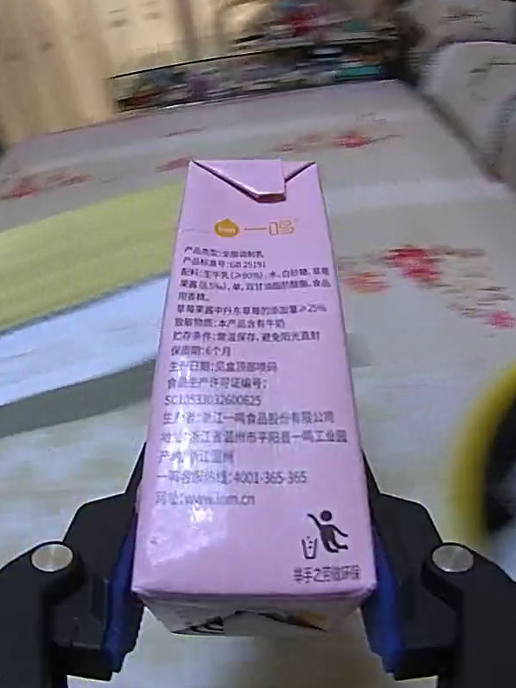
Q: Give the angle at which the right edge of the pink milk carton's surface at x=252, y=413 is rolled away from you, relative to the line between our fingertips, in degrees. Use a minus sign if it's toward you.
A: -2
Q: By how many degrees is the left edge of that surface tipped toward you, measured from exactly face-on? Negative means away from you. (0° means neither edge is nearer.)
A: -2
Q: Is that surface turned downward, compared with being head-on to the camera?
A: No.
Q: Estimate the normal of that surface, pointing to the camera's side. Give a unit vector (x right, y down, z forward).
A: (-0.02, -0.58, -0.81)
